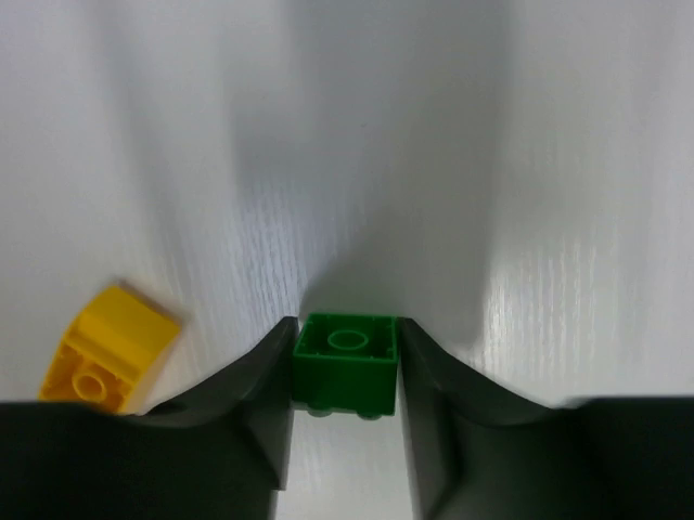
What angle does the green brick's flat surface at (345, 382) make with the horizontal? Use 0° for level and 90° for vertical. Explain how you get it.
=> Normal (right, down, forward): (-0.08, 0.20, -0.98)
Up: (-0.17, 0.30, -0.94)
Result: 8°.
